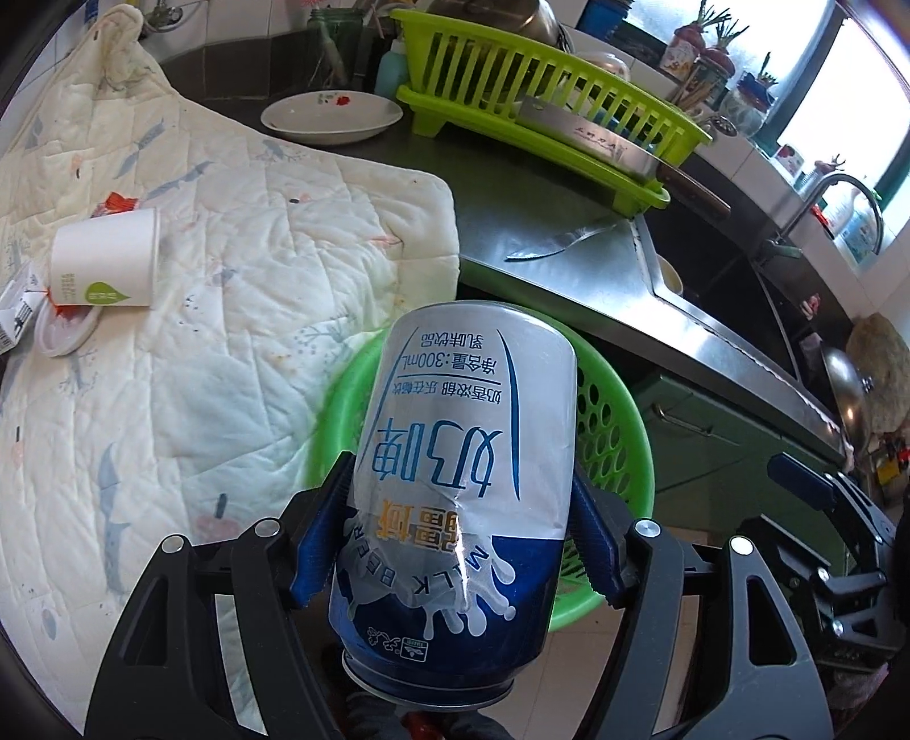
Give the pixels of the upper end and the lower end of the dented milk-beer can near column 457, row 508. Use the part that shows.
column 493, row 302 and column 415, row 706
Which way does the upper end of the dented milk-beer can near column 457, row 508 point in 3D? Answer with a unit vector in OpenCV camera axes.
[0.19, -0.91, 0.38]
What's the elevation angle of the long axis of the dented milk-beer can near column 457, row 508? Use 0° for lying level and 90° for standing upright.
10°
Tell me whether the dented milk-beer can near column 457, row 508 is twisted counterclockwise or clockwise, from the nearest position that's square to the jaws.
CW
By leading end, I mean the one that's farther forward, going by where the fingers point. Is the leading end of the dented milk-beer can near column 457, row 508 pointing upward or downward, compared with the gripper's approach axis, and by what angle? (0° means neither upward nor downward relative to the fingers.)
up by 52°
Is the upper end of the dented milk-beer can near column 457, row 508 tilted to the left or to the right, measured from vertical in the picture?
right
